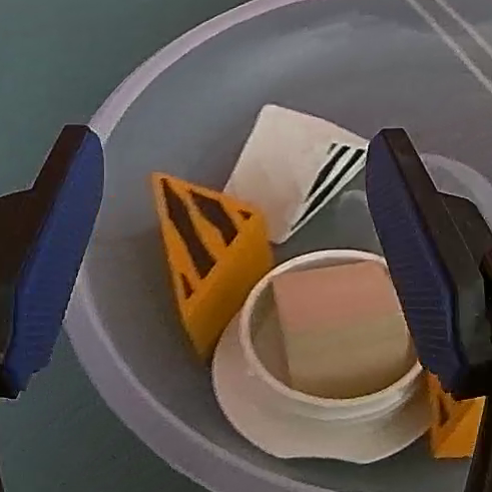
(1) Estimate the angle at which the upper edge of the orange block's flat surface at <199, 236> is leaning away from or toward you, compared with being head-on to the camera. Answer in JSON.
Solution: {"direction": "away", "degrees": 38}
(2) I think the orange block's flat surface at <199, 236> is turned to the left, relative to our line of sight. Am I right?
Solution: Yes
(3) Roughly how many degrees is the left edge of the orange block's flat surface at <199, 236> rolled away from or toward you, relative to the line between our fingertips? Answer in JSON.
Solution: {"direction": "away", "degrees": 9}
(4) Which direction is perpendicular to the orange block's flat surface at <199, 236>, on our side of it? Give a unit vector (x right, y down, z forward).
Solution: [-0.14, -0.59, -0.80]
